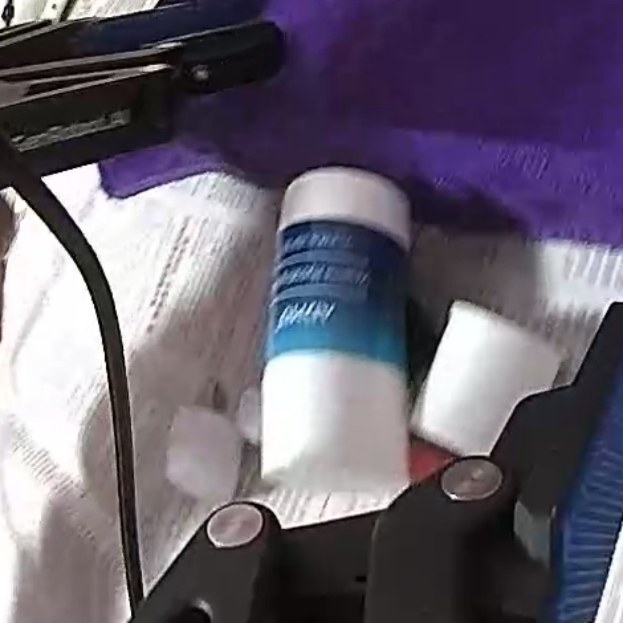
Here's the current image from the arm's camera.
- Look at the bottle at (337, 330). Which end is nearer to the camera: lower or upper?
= The lower end.
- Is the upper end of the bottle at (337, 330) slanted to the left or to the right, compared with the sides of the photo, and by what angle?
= 3° to the right.
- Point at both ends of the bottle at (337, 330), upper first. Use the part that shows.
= (350, 168) and (335, 492)
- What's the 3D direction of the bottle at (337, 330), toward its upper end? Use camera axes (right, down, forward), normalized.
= [0.10, -0.93, 0.35]
